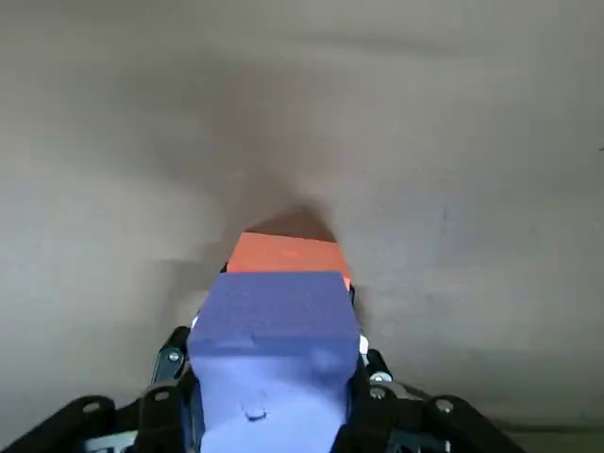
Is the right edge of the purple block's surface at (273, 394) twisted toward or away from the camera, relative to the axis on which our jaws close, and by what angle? Away from the camera by 2°
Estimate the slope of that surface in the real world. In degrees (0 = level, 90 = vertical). 3°
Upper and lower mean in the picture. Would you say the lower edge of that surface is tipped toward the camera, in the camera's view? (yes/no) No
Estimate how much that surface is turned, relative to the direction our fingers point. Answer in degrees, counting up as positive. -5
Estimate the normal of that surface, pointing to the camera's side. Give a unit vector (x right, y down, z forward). x=0.02, y=0.20, z=-0.98
